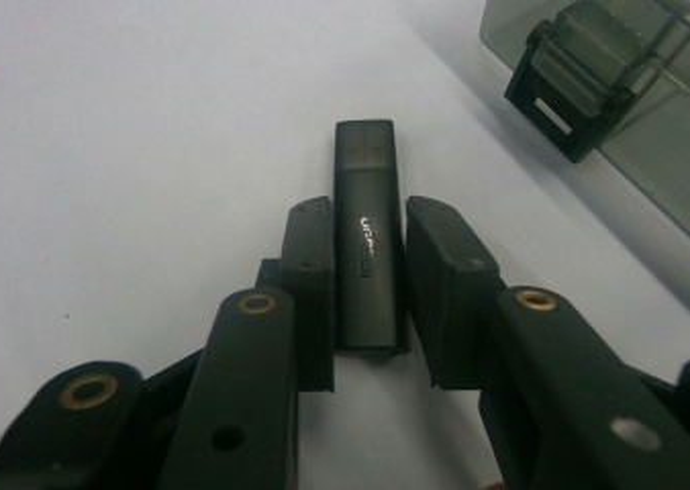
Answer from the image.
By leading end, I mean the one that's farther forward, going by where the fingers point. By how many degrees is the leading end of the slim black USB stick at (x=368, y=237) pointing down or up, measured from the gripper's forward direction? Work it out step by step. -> Ends: upper (x=365, y=120); lower (x=372, y=352)
Axis, lower to upper (right, down, forward): (-0.01, -0.93, 0.36)
Fingers: (-0.02, -0.31, 0.95)
Result: 51° up
